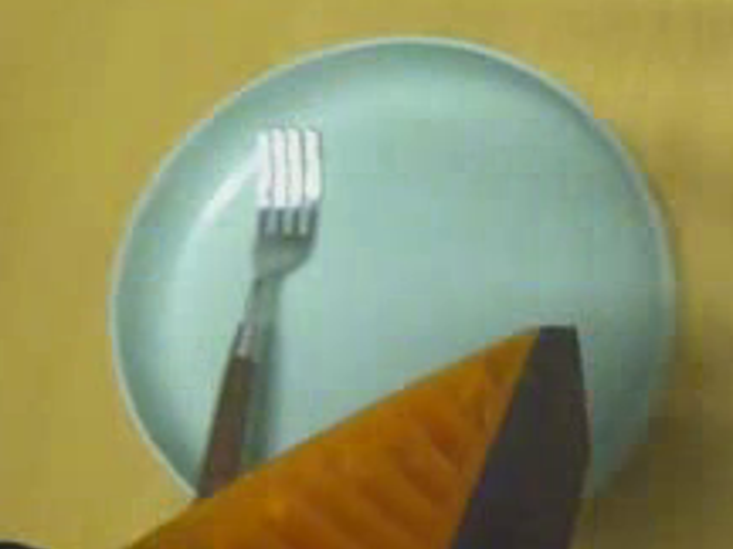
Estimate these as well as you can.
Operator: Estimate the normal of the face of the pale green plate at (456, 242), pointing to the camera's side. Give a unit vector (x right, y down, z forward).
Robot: x=-0.46, y=-0.21, z=-0.86
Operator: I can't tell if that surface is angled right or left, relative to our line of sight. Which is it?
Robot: Left
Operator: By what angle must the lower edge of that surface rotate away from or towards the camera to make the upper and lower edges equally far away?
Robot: Turn it away from the camera by 15°
